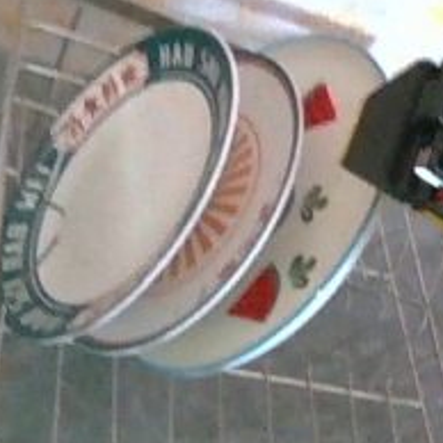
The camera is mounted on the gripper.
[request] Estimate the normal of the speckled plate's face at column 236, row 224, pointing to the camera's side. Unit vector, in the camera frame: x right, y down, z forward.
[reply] [-0.65, -0.47, -0.60]
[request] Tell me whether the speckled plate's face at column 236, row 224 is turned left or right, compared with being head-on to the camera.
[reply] Left.
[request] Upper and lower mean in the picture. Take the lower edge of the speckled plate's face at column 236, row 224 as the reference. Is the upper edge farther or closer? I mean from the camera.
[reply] Farther.
